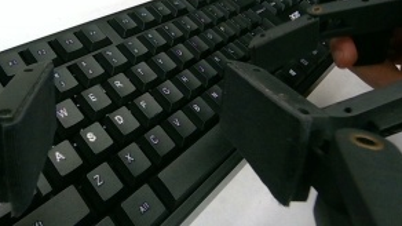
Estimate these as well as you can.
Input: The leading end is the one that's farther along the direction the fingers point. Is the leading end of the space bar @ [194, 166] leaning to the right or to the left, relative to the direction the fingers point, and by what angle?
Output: 49 degrees to the right.
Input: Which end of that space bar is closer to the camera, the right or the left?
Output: The left end.
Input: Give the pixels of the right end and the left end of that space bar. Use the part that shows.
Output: [227, 135] and [159, 197]
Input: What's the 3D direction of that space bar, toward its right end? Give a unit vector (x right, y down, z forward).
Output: (0.57, -0.44, 0.69)
